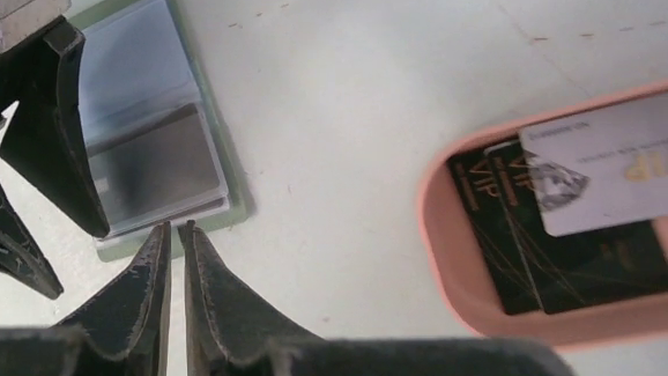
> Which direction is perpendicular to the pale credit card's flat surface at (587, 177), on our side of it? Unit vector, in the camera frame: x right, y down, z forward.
(0.02, 0.01, -1.00)
